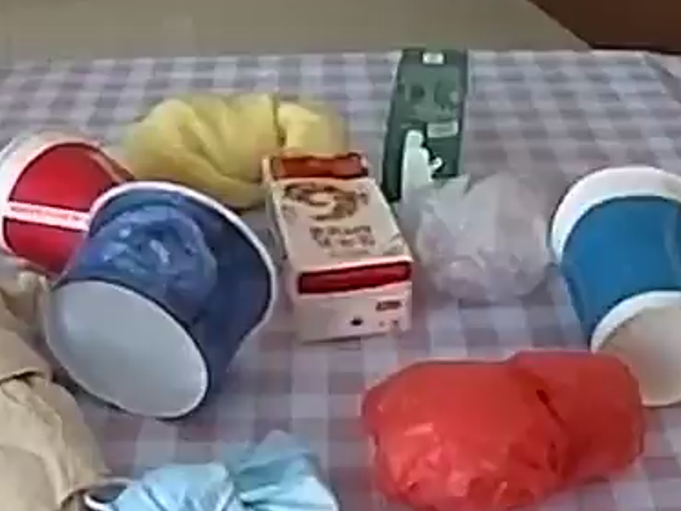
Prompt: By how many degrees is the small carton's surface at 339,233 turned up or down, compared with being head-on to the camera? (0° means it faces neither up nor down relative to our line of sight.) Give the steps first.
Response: Normal (right, down, forward): (0.04, -0.86, -0.51)
Result: up by 61 deg

